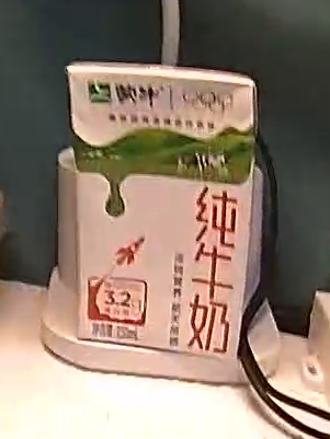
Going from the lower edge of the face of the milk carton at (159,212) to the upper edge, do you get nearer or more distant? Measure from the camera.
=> Nearer.
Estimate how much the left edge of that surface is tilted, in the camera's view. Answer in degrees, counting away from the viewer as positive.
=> 4
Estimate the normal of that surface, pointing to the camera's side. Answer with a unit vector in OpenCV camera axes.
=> (-0.06, 0.23, -0.97)
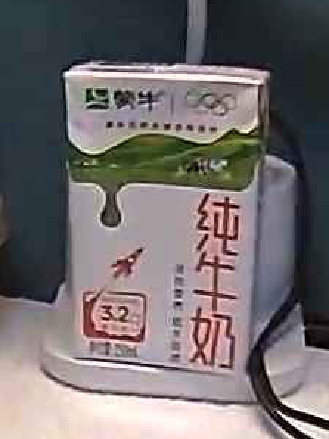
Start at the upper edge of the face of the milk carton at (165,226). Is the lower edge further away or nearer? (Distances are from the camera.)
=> Further away.
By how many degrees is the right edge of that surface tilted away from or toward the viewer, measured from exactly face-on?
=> Toward the viewer by 10 deg.
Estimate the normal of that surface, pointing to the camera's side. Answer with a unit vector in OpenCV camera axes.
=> (-0.17, 0.24, -0.96)
